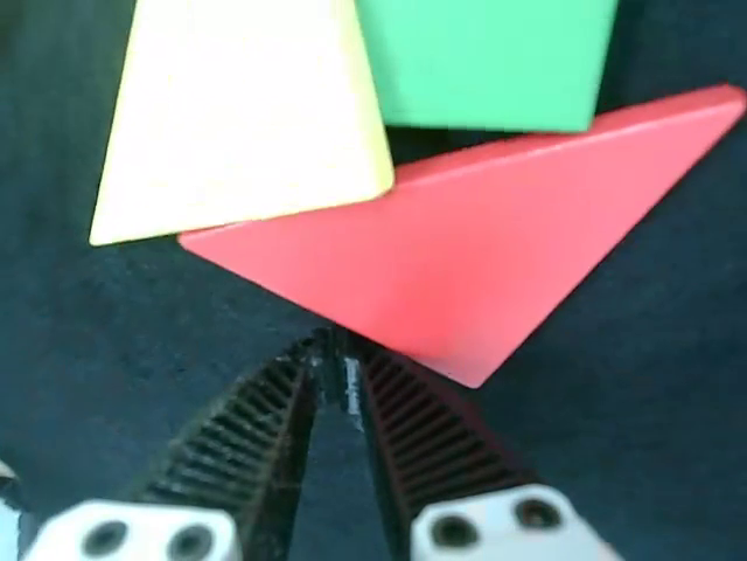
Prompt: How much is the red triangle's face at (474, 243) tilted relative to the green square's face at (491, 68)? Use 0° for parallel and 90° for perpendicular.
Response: 4°.

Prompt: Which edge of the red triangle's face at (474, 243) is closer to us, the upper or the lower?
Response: The upper edge.

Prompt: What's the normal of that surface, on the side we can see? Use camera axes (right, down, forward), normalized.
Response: (-0.14, 0.59, -0.80)

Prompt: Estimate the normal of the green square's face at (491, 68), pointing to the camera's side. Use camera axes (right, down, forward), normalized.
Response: (-0.17, 0.53, -0.83)

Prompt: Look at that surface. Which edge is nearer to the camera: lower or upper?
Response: The upper edge.

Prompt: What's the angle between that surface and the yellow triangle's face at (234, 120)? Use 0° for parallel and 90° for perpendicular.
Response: 6°.

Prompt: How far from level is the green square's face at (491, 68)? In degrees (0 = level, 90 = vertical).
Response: 0°.

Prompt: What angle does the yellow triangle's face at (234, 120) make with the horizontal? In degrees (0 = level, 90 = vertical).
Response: 5°.

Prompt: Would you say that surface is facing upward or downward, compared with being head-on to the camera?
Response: Downward.

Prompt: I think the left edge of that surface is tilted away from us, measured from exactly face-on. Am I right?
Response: Yes.

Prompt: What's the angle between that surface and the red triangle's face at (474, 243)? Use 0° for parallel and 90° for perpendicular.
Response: 10°.

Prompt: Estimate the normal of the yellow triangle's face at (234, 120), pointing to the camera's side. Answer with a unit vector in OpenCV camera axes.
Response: (-0.22, 0.46, -0.86)

